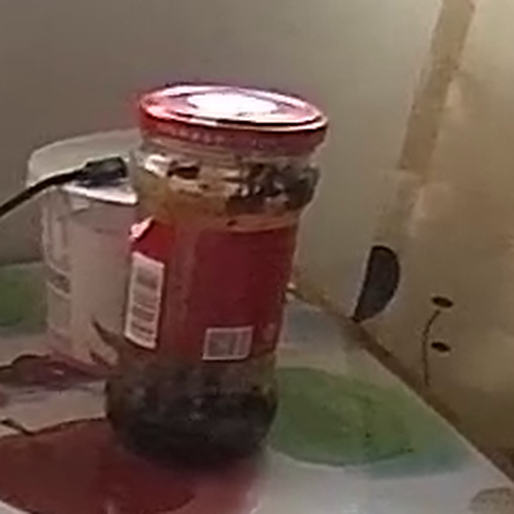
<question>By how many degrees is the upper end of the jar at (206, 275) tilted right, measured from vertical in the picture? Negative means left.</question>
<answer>7</answer>
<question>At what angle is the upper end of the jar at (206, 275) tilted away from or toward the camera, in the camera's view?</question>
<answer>Toward by 20°</answer>
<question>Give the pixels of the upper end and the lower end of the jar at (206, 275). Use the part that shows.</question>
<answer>(230, 86) and (186, 467)</answer>
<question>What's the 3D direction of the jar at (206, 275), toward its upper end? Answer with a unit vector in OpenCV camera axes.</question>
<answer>(0.11, -0.94, -0.32)</answer>
